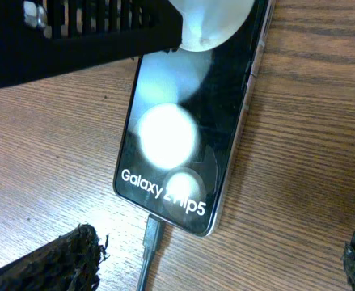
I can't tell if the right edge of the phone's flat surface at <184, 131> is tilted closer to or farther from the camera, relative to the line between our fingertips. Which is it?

closer to the camera

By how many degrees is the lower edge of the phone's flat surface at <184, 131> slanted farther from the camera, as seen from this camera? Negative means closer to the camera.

-6

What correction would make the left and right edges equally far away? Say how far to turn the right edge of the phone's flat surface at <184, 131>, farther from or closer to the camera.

turn it farther from the camera by 34 degrees

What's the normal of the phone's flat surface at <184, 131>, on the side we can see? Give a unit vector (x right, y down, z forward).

(-0.58, -0.04, -0.82)

